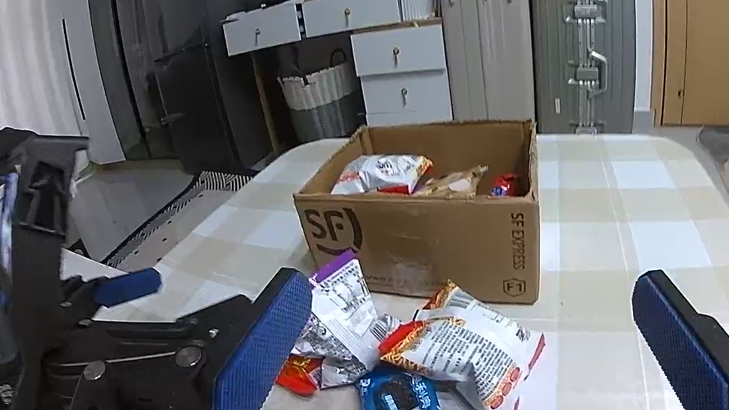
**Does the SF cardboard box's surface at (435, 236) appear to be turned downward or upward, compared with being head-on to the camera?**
downward

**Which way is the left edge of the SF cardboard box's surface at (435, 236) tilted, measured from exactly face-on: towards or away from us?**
away from us

